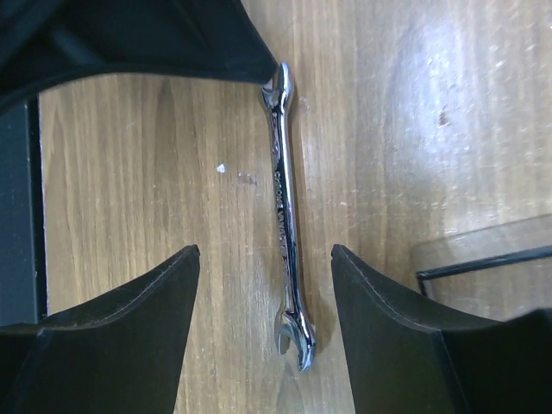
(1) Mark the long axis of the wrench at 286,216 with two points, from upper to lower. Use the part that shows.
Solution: 275,63 and 296,371
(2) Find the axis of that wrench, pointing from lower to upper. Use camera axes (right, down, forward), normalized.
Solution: [-0.07, -1.00, -0.03]
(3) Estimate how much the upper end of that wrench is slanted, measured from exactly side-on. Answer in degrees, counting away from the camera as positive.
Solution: -4
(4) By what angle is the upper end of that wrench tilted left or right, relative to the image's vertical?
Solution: Left by 4 degrees
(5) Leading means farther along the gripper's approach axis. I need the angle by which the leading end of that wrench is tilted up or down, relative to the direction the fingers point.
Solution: Up by 42 degrees
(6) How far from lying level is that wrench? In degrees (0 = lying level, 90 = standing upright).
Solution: 1 degree
